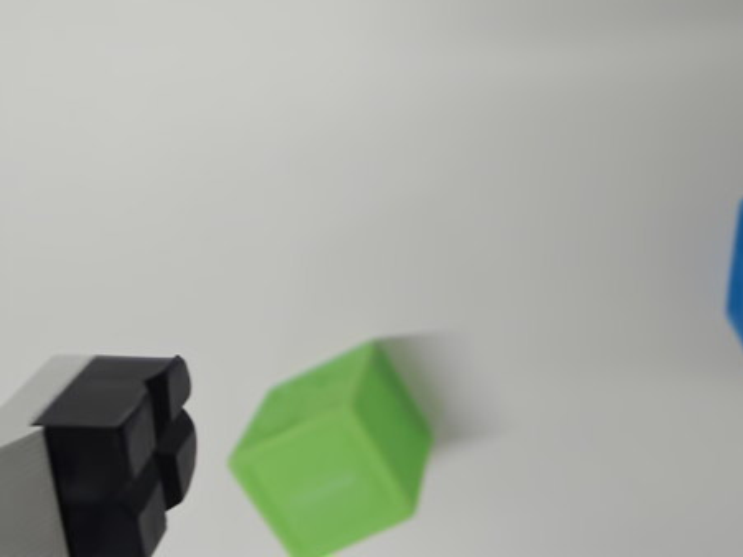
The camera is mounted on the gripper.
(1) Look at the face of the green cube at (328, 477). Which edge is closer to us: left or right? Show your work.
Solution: Normal (right, down, forward): (-0.19, 0.39, -0.90)
Result: the right edge
